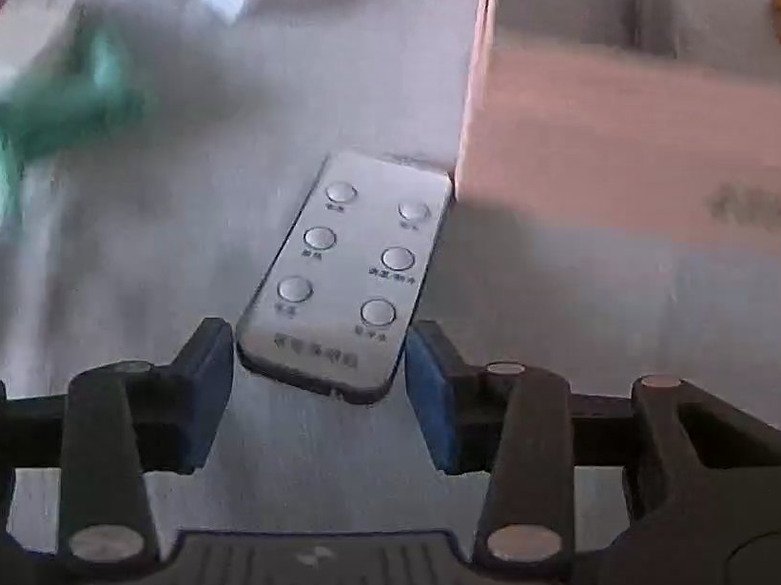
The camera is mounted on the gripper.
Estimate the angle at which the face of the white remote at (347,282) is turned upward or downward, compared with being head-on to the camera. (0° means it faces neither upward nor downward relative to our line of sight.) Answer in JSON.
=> {"direction": "up", "degrees": 33}
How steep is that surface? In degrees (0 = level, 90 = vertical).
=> 3°
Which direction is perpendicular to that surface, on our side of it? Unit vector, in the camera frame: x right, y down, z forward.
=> (0.05, -0.53, -0.85)
